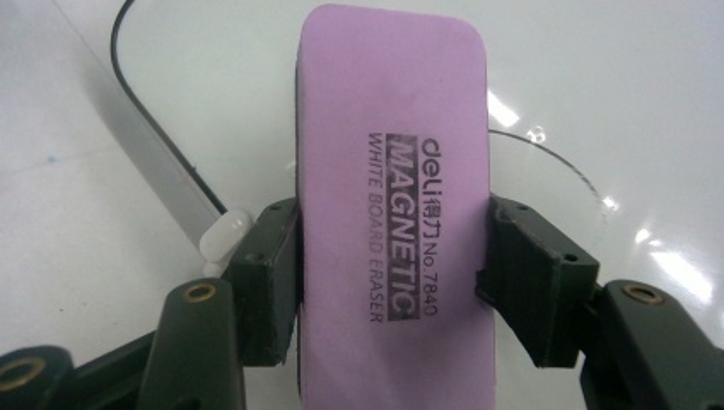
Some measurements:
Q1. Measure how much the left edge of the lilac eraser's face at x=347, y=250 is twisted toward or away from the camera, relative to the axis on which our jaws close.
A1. 9 degrees toward the camera

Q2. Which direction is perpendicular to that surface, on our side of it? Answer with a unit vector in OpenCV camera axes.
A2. (0.16, -0.05, -0.99)

